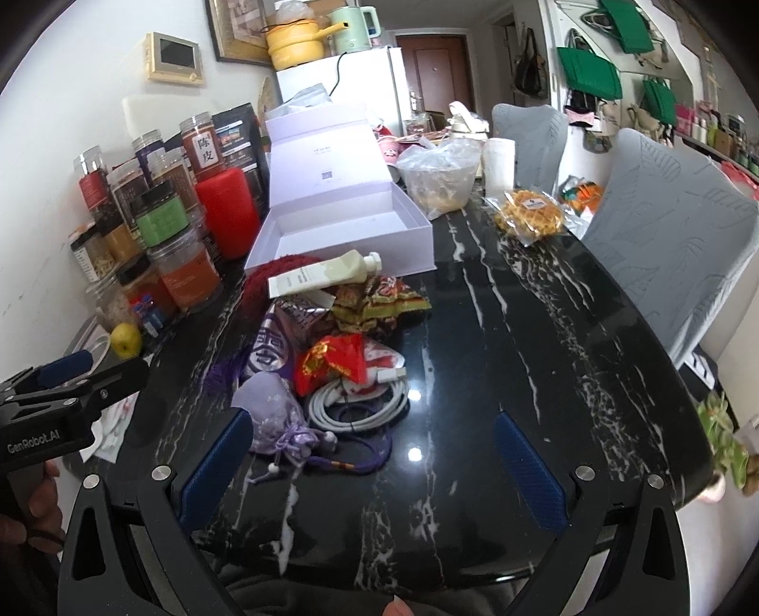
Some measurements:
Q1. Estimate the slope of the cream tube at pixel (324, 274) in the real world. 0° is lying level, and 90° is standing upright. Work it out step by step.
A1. Ends: right (381, 261); left (267, 289)
Axis, left to right (right, down, forward): (0.93, -0.25, 0.26)
Up: (-0.14, -0.76, -0.64)
Result: 6°

